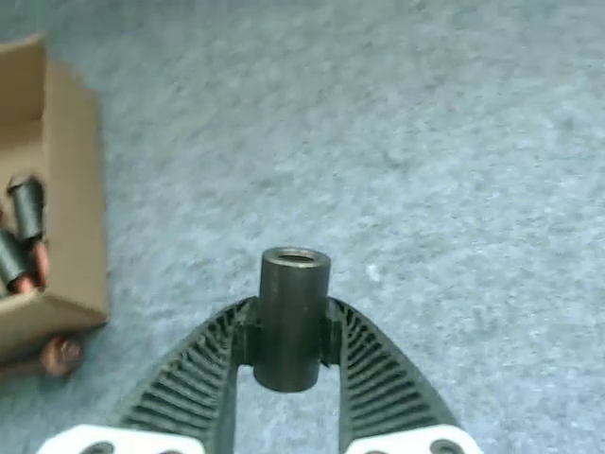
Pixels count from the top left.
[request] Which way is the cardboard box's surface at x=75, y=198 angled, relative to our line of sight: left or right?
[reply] right
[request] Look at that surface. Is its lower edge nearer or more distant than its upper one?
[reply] nearer
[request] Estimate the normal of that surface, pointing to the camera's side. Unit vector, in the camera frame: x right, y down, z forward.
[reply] x=0.96, y=-0.29, z=-0.02
